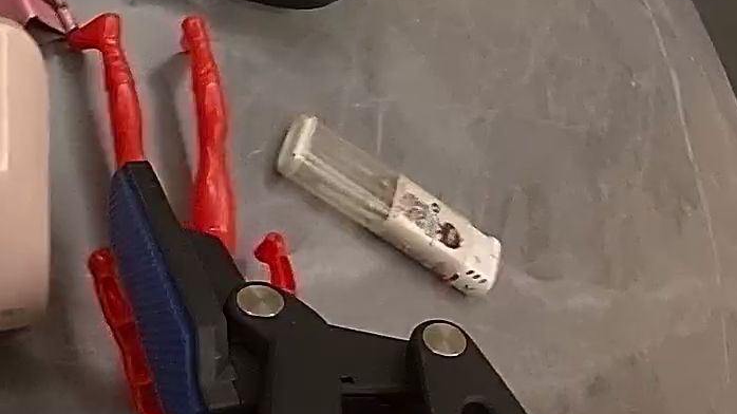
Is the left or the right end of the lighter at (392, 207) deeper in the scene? right
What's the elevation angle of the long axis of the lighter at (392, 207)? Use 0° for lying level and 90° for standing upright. 4 degrees
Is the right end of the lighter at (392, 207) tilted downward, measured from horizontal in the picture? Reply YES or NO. YES
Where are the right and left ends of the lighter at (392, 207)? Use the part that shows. (497, 280) and (284, 135)
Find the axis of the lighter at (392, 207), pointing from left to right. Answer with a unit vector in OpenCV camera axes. x=0.79, y=0.52, z=0.34
